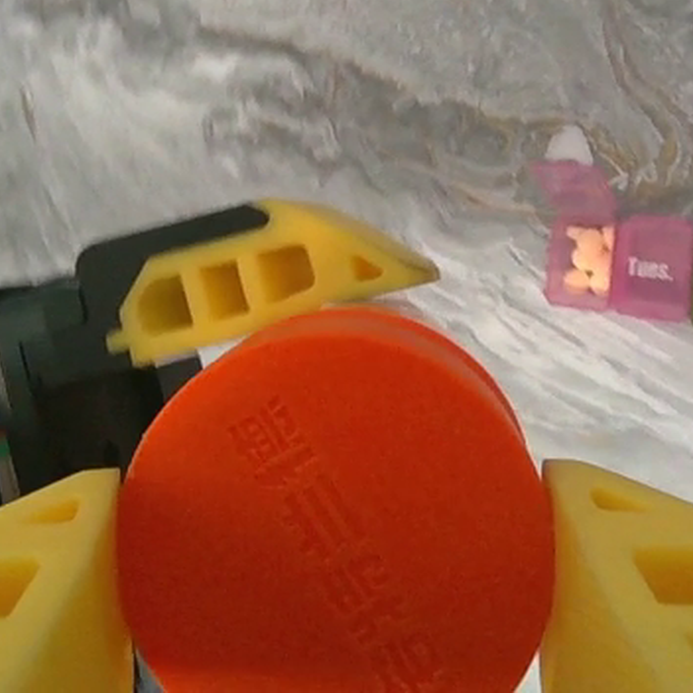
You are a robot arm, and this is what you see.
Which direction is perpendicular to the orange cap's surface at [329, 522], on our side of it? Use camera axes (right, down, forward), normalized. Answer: [-0.07, 0.18, -0.98]
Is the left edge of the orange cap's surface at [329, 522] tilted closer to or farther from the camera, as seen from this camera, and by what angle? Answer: 6° farther
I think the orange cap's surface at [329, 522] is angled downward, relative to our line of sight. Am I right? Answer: Yes
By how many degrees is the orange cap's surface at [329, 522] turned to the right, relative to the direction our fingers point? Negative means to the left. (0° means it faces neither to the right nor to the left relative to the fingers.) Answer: -6
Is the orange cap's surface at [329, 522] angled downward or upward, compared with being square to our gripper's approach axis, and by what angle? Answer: 24° up
